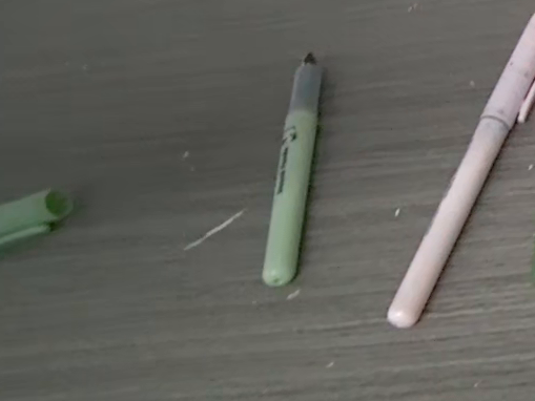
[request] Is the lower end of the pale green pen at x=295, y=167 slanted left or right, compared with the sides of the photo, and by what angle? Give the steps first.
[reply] Ends: lower x=277, y=286; upper x=311, y=54
Result: 8° left
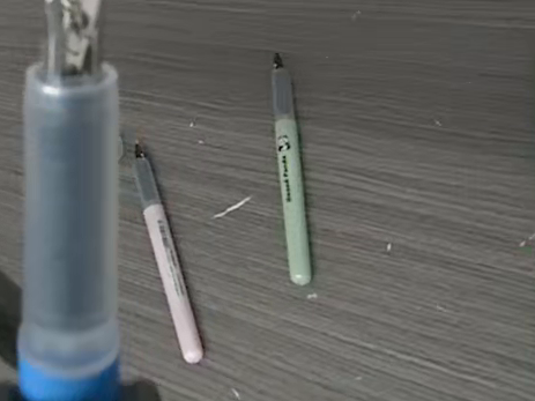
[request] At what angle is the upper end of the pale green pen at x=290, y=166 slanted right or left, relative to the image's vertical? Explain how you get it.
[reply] Ends: upper x=278, y=53; lower x=303, y=286
Result: 6° left
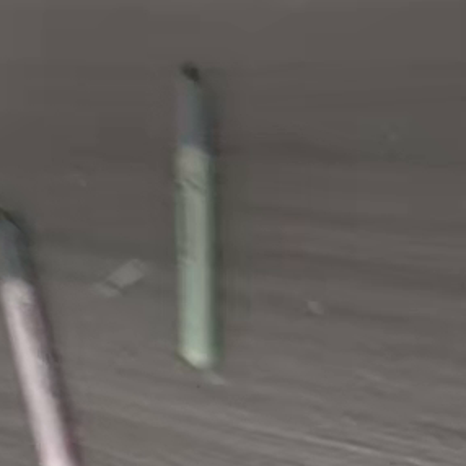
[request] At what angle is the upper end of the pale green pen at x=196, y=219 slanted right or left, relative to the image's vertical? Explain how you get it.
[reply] Ends: upper x=194, y=65; lower x=198, y=370
Result: 1° left
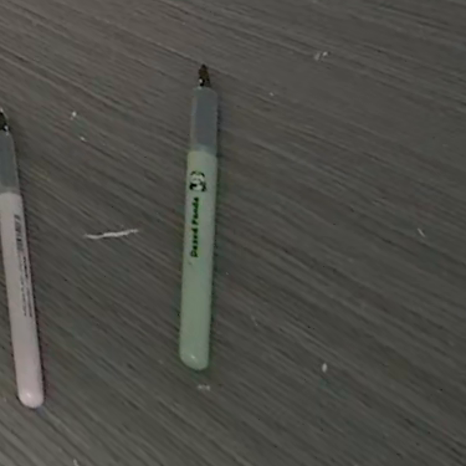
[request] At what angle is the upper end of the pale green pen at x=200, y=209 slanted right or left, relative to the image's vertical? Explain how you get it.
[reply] Ends: upper x=206, y=65; lower x=192, y=368
Result: 3° right
